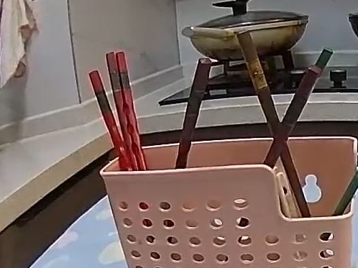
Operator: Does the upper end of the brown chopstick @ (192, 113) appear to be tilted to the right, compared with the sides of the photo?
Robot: Yes
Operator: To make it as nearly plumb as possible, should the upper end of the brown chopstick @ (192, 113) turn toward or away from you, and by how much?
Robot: Turn it 23° away from me
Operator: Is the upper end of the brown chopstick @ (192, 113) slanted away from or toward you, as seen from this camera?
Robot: Toward
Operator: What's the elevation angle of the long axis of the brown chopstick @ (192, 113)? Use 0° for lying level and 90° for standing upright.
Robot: 62°
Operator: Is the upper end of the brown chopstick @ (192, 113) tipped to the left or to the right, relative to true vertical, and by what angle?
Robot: 18° right
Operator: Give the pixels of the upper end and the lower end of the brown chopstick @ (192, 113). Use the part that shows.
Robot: (206, 58) and (180, 168)
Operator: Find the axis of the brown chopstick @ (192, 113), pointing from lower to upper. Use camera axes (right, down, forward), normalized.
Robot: [0.13, -0.80, -0.59]
